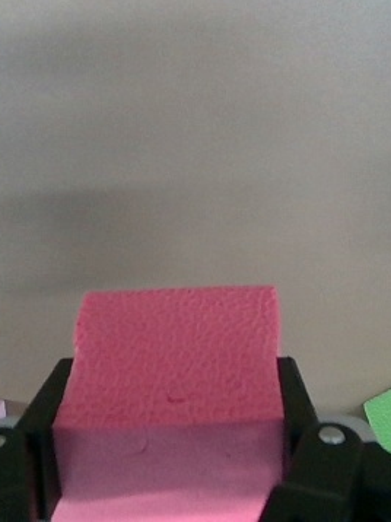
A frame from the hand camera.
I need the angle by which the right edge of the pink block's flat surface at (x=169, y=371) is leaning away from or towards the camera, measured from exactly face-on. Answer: 4° towards the camera
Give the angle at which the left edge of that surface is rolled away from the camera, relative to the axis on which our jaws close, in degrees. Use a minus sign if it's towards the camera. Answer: 0
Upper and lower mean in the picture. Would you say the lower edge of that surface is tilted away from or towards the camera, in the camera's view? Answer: towards the camera
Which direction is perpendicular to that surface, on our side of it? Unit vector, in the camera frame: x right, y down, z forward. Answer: (-0.02, -0.89, -0.46)
